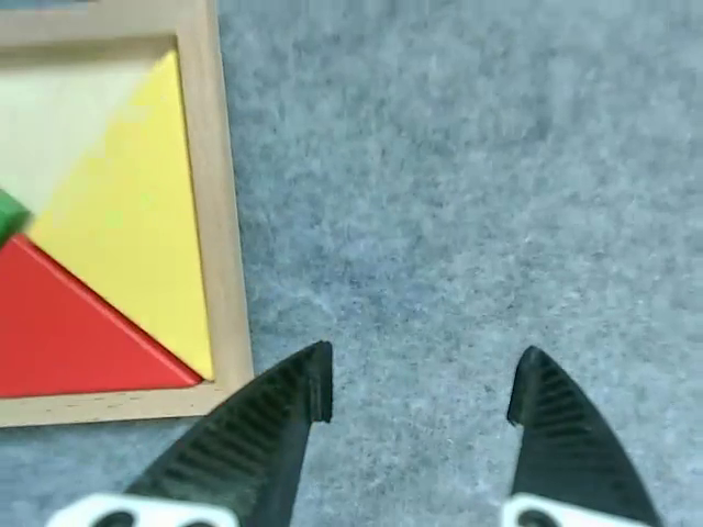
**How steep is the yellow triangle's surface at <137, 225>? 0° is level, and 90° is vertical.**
2°

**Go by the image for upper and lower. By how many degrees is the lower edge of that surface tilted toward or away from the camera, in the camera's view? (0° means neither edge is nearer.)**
away by 1°

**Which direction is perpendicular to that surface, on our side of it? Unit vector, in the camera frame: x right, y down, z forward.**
[-0.02, 0.08, -1.00]

